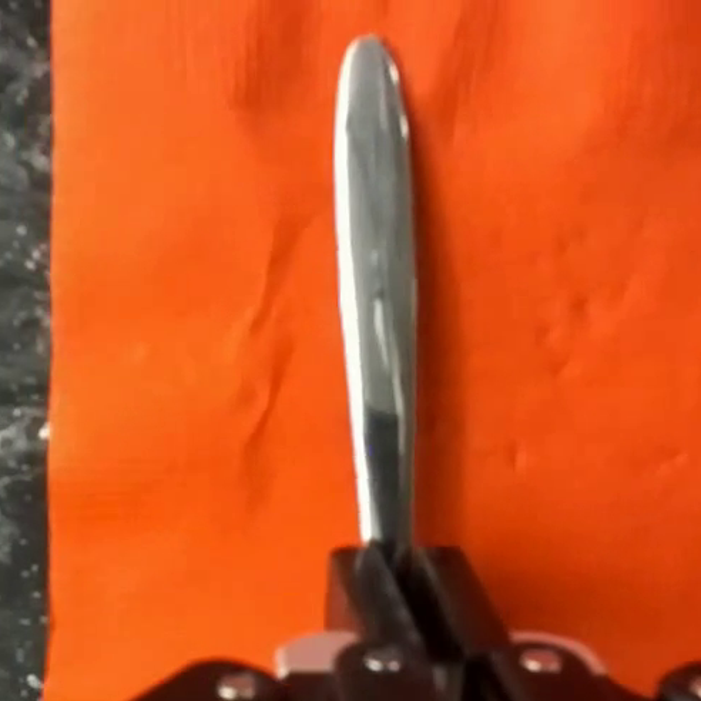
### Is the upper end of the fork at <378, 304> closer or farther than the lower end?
Farther

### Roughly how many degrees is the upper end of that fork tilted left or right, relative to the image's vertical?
2 degrees left

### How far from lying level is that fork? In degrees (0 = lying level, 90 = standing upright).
3 degrees

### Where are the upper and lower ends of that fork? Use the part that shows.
<367, 36> and <388, 549>

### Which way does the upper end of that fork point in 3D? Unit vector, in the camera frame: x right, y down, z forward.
[-0.05, -0.99, 0.12]

